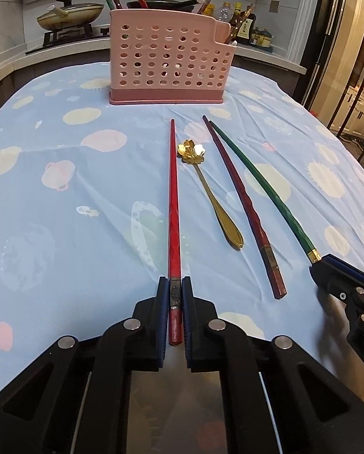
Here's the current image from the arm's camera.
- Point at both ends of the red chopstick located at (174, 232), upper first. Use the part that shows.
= (172, 119) and (175, 345)
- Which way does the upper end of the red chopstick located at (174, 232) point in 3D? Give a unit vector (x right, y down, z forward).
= [-0.03, -0.81, 0.59]
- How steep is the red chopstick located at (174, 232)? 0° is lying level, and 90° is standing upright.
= 2 degrees
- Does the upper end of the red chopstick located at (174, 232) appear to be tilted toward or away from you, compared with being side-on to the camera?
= Away
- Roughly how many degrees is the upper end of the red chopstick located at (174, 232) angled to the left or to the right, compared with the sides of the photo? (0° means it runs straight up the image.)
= Left by 1 degree
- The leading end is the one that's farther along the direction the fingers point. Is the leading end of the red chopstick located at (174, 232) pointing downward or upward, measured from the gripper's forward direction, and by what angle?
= Up by 38 degrees
